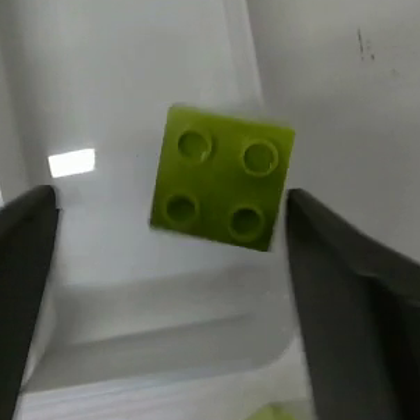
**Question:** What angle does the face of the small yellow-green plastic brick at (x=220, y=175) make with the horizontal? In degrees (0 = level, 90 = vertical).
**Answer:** 4 deg

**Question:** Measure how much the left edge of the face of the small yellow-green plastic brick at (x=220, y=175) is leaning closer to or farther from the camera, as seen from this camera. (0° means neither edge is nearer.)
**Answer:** Closer by 4 deg

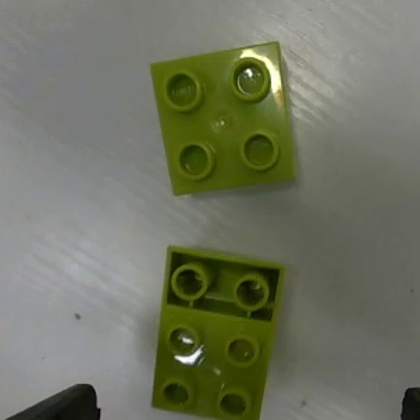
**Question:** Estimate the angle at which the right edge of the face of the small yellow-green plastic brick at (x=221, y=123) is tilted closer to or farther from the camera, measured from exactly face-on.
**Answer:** Closer by 8 deg

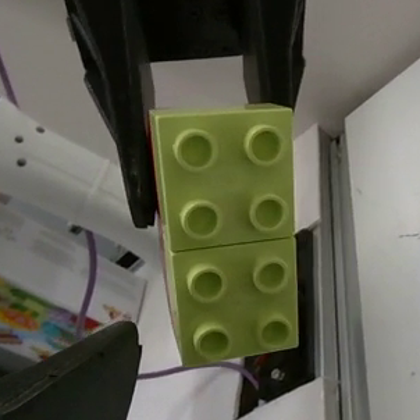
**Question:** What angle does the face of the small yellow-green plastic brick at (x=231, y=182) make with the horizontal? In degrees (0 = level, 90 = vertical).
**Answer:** 78 deg

